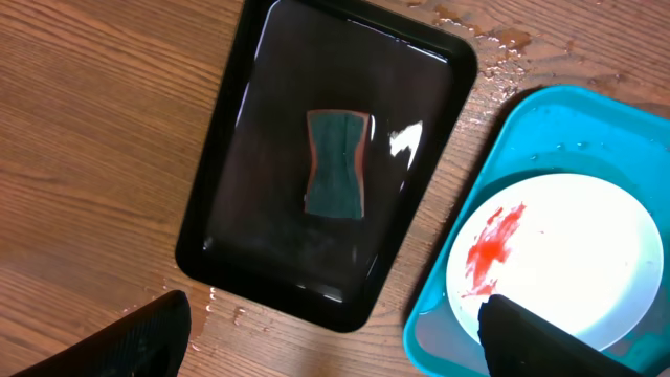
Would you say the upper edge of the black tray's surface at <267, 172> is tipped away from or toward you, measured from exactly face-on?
Toward
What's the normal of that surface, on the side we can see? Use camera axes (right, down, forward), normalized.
(-0.06, 0.22, -0.97)
